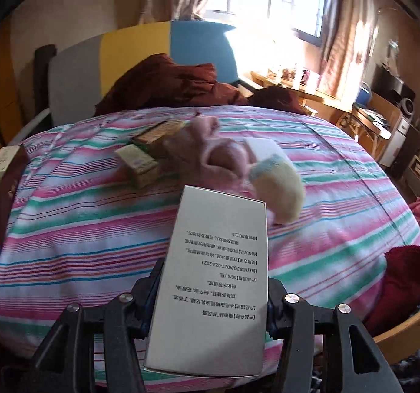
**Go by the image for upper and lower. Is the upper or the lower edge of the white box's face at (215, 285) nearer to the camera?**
Lower

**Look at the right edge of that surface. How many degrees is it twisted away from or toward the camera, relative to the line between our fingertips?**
Away by 8°

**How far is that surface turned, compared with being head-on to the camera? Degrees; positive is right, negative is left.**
10

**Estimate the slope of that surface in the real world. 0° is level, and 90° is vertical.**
6°

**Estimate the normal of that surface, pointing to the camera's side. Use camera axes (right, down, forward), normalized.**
[0.15, -0.63, -0.76]

